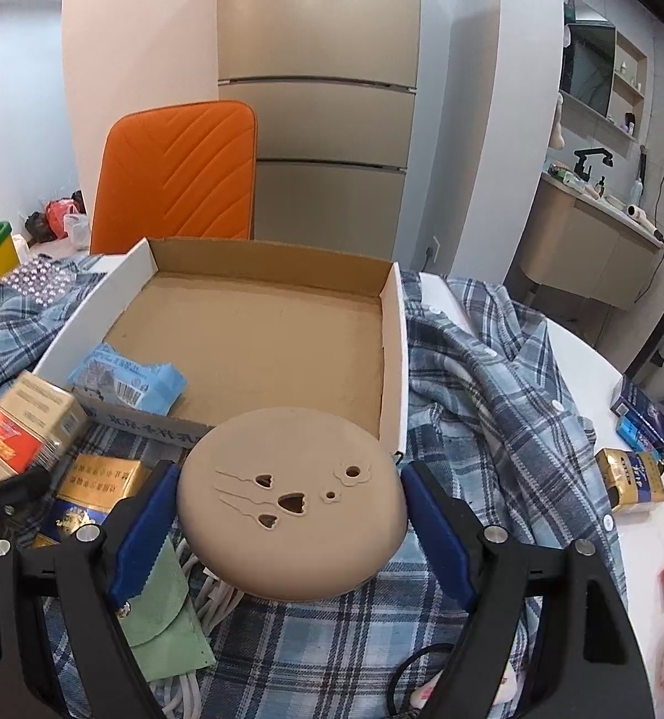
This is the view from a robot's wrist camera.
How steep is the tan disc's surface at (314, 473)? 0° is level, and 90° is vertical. 7°
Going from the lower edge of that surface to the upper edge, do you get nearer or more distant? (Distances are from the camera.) More distant
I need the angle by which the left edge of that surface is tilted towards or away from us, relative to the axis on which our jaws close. 1° towards
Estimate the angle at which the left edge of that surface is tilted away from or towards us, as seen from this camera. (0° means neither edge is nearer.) 5° towards
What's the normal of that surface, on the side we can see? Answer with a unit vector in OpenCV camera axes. [0.10, -0.75, -0.65]
